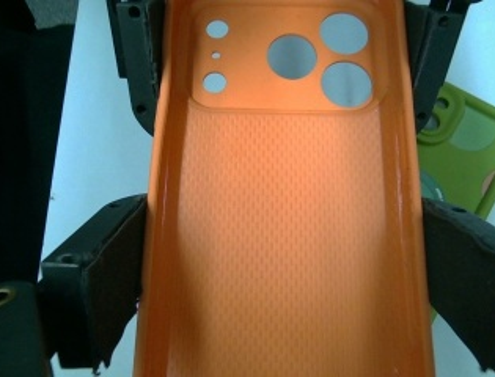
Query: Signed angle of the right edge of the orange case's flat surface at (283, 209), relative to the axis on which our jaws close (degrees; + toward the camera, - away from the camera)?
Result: 1
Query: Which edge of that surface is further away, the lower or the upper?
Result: upper
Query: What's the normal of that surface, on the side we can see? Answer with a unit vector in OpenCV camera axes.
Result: x=-0.01, y=-0.22, z=-0.98
